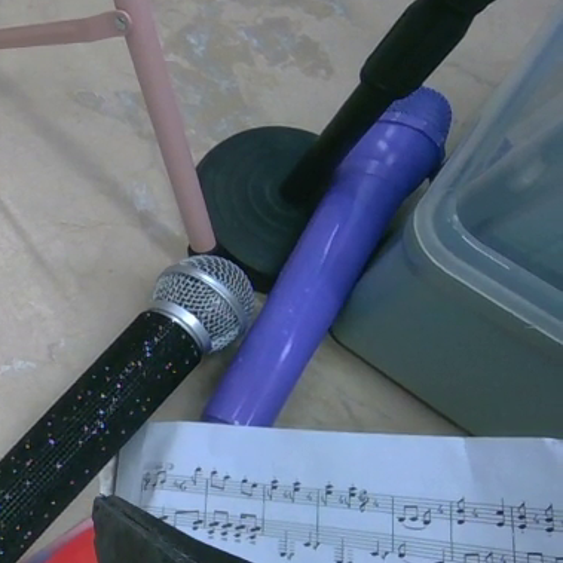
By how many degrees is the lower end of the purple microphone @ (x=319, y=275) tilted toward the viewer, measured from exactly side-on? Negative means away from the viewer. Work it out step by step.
Ends: lower (x=228, y=432); upper (x=428, y=88)
Axis, upper to lower (right, down, forward): [-0.41, 0.79, -0.45]
Result: 30
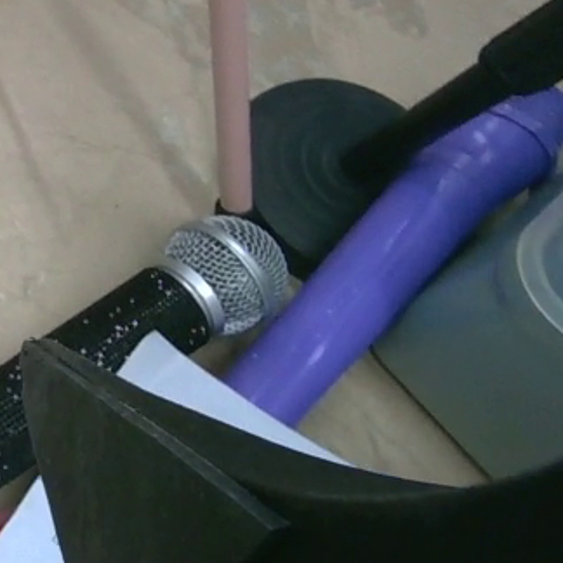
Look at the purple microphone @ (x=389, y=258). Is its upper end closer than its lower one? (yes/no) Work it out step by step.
Ends: upper (x=549, y=86); lower (x=254, y=406)
Axis, lower to upper (right, down, forward): [0.58, -0.70, 0.41]
Result: No.
